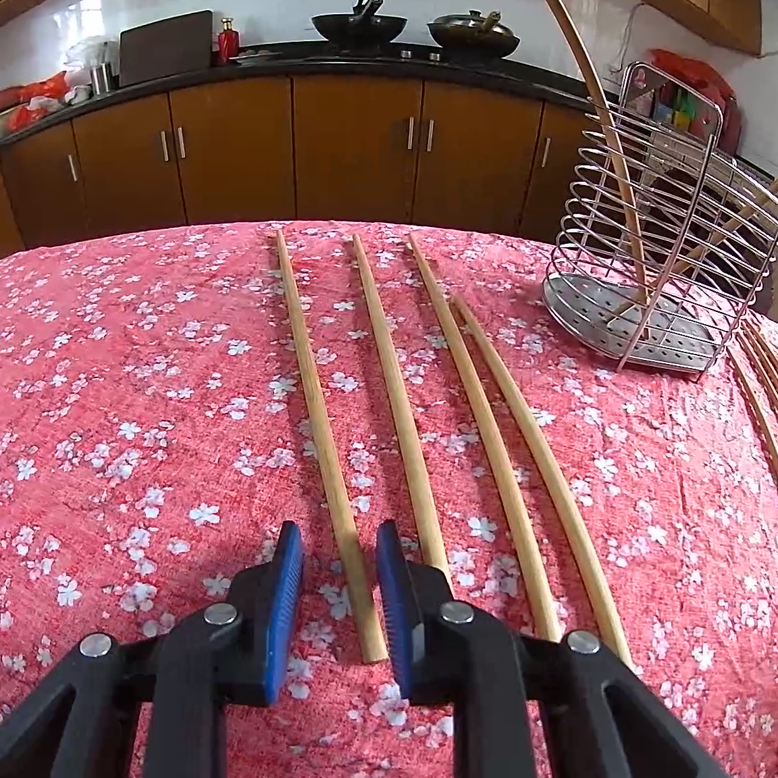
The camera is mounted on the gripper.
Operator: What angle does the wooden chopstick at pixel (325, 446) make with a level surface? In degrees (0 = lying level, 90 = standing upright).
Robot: 0°.
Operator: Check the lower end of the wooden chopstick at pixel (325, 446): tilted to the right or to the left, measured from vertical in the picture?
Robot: To the right.
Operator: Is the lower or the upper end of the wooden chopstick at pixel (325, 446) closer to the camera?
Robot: The lower end.
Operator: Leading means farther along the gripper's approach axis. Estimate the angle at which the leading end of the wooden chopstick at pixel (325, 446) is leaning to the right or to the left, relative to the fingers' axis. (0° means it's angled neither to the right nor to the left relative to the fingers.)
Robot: To the left by 14°.
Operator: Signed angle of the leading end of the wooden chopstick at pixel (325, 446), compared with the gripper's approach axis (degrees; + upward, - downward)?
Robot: 36
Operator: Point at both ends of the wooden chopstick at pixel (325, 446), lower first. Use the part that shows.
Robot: (377, 661) and (277, 229)
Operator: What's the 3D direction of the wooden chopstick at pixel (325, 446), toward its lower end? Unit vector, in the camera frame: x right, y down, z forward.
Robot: (0.28, 0.70, -0.65)
